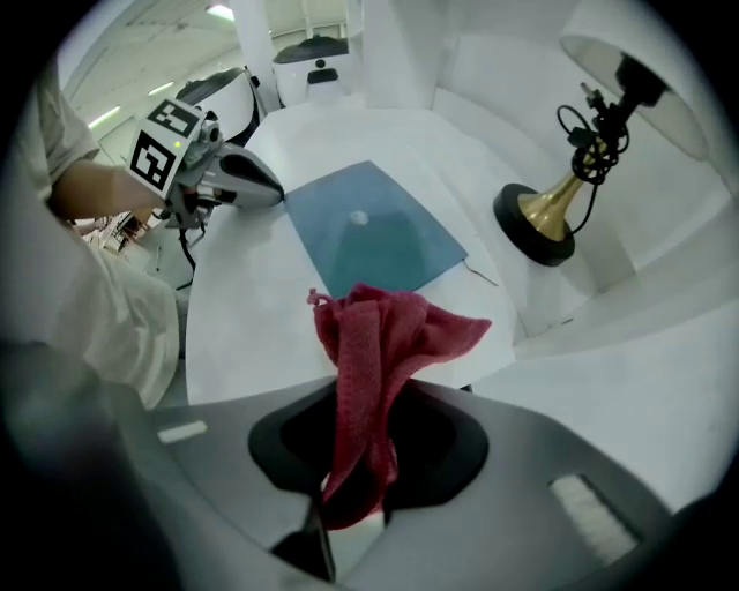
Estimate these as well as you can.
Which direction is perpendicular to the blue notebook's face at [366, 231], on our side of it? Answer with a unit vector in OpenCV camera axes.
x=-0.05, y=-0.33, z=-0.94
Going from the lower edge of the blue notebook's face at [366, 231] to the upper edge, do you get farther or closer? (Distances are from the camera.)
farther
